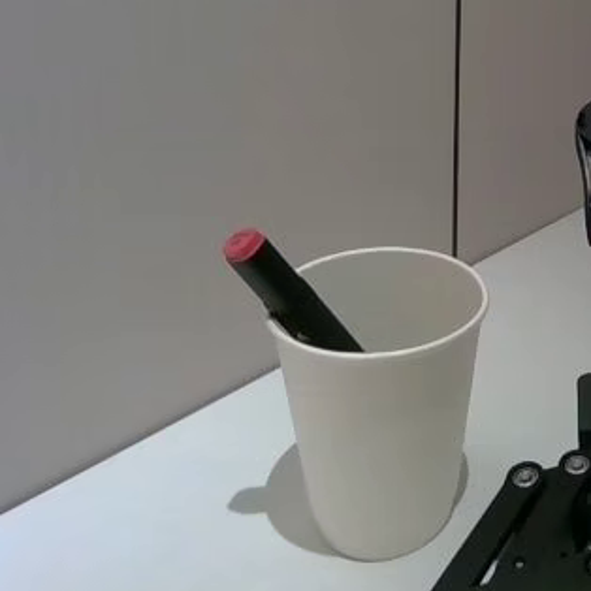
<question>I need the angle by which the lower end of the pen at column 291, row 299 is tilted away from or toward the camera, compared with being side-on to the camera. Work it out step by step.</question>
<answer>Ends: lower column 352, row 360; upper column 230, row 237
Axis, upper to lower (right, down, forward): x=0.59, y=0.63, z=0.51
Result: Away by 31°</answer>
